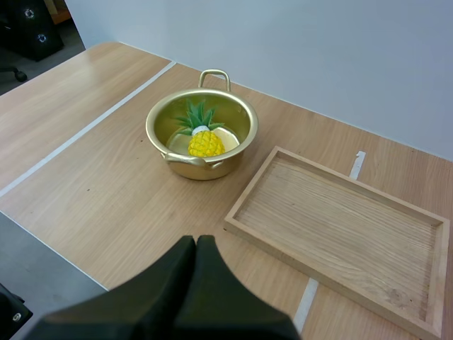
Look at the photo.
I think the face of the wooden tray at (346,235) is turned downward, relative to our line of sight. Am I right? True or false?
False
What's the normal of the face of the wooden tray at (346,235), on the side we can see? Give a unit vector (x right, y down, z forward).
(0.01, -0.62, -0.78)
